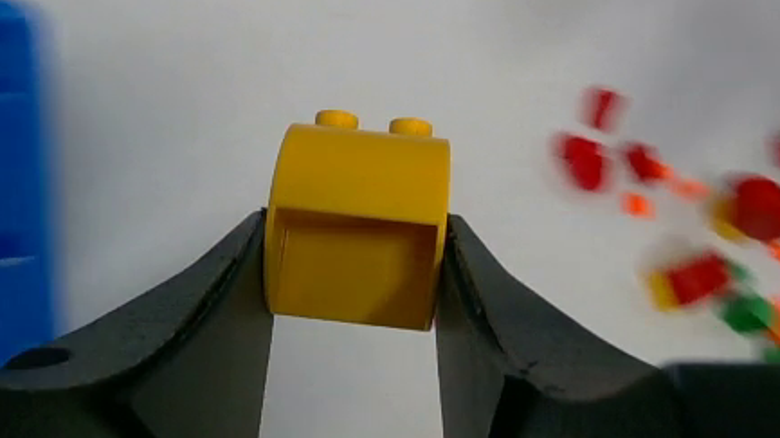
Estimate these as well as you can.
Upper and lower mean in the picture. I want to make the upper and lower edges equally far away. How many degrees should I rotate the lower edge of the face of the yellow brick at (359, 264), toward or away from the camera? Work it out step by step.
Normal (right, down, forward): (-0.04, 0.26, -0.96)
Result: Turn it 19° toward the camera.

